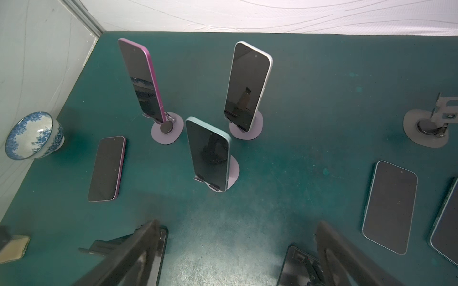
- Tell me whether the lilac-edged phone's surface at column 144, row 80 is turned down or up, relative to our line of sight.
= Down.
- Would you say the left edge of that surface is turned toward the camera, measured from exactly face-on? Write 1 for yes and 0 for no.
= 0
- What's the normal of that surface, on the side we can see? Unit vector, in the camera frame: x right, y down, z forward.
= (-0.49, 0.61, -0.62)
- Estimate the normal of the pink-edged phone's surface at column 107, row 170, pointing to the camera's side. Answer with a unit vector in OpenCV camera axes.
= (-0.18, -0.32, -0.93)
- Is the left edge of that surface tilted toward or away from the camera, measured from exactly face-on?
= Away.
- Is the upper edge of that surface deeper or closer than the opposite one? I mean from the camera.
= Deeper.
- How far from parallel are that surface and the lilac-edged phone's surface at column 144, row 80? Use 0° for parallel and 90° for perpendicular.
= 62 degrees.
